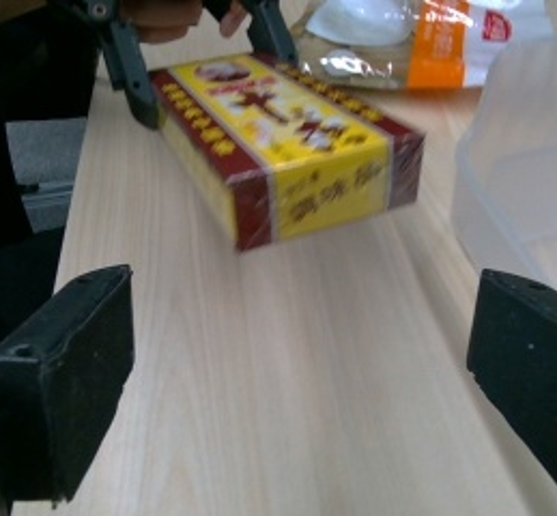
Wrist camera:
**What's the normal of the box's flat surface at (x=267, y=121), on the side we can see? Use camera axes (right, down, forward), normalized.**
[-0.04, -0.75, -0.65]

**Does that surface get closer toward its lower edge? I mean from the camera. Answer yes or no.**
yes

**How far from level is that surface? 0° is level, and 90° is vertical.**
10°

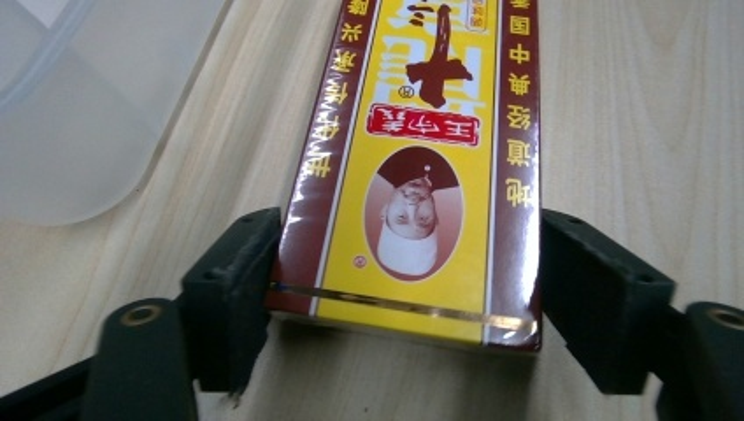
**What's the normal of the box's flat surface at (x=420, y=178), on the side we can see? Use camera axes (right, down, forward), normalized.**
[-0.04, -0.33, -0.94]

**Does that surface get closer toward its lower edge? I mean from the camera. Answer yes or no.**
yes

